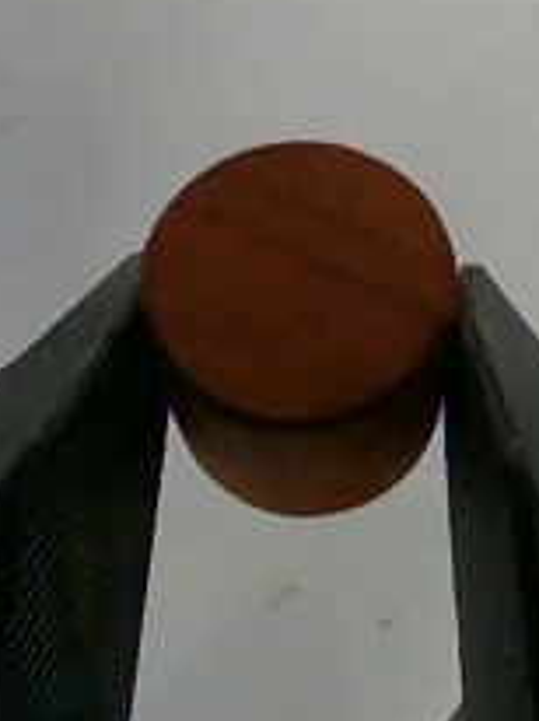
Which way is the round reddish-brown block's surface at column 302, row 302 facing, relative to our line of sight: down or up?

up

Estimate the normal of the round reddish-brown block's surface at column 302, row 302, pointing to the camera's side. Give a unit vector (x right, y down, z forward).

(-0.01, -0.30, -0.95)

